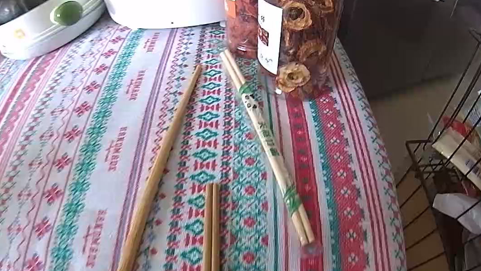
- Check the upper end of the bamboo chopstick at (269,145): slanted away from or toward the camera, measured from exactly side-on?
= Away from the camera
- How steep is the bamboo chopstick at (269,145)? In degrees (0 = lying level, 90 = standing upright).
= 0 degrees
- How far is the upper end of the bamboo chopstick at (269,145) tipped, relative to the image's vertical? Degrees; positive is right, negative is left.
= -24
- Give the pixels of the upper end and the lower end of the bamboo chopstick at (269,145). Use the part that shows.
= (222,50) and (308,244)
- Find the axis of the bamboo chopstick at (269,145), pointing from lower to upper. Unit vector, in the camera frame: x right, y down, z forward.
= x=-0.29, y=-0.74, z=0.61
